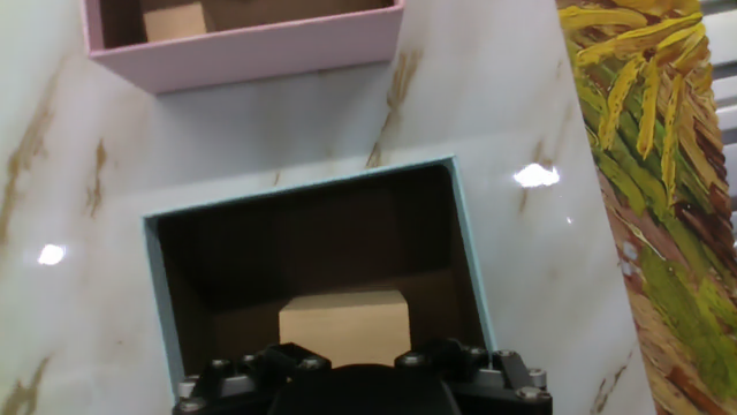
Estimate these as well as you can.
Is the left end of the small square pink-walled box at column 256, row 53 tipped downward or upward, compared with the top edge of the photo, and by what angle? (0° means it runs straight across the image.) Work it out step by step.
Ends: left column 91, row 73; right column 404, row 35
Result: down by 7 deg
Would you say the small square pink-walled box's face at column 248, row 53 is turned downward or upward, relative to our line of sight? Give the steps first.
Normal (right, down, forward): x=0.16, y=0.99, z=-0.03
Result: down
